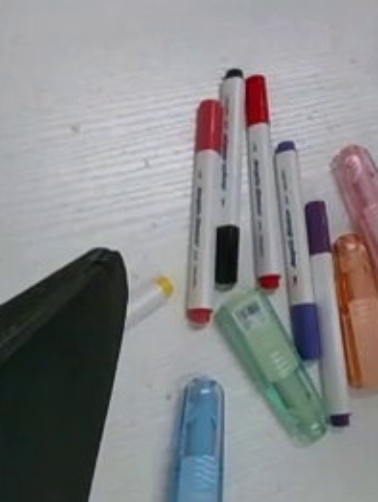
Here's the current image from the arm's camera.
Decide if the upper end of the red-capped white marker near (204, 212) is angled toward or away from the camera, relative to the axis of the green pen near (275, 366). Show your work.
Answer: Ends: upper (212, 100); lower (197, 326)
Axis, lower to upper (right, down, forward): x=0.06, y=-0.98, z=0.21
Other ends: upper (234, 297); lower (318, 438)
Other axis, lower to upper: x=-0.51, y=-0.85, z=-0.11
Result: Away
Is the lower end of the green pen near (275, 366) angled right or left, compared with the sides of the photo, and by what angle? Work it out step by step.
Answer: Ends: lower (318, 438); upper (234, 297)
Result: 31 degrees right
